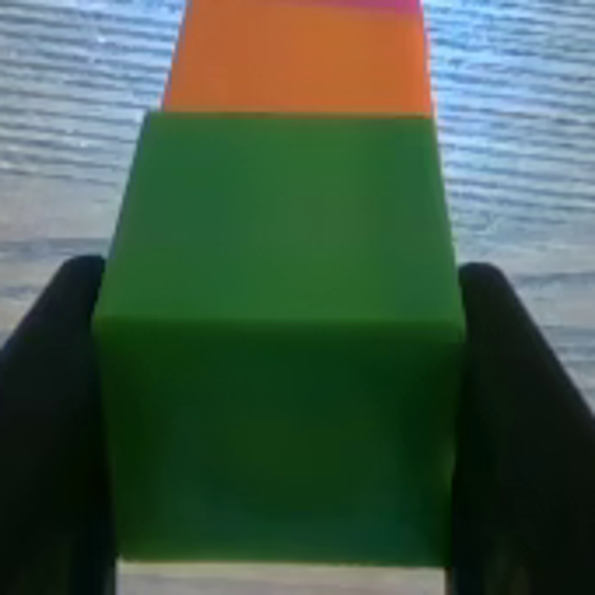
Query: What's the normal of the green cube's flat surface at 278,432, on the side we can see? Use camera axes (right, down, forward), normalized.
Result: [-0.04, 0.54, -0.84]
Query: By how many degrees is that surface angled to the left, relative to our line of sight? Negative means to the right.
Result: 4
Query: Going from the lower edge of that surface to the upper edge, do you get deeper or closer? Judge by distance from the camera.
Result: Closer.
